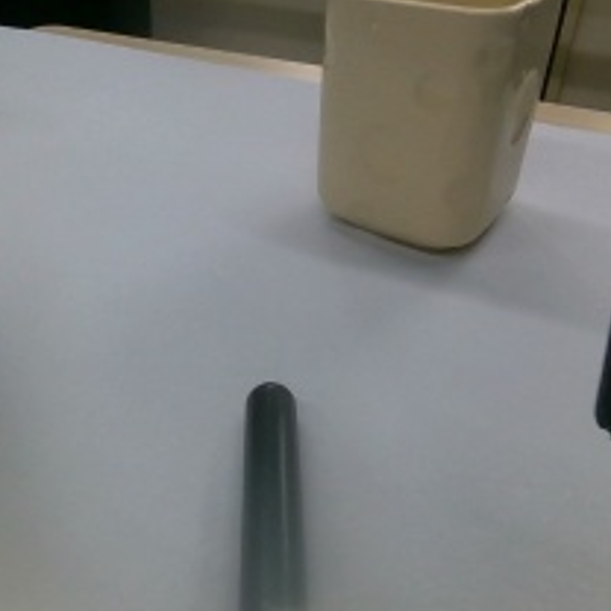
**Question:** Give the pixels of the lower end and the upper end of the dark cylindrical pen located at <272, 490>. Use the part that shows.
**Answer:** <277, 610> and <268, 383>

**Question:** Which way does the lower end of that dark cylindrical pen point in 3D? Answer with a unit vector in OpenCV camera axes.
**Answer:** x=0.07, y=0.63, z=-0.78

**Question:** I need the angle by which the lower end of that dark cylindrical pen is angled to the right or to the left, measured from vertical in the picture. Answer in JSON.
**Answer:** {"direction": "right", "degrees": 2}

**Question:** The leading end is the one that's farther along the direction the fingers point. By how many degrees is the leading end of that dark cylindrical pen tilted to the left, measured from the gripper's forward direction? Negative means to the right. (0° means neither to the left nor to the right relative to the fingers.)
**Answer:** -2

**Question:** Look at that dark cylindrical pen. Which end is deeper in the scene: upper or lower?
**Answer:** the upper end

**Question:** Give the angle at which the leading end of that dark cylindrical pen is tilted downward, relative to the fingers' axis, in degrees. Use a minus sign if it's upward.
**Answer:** -17

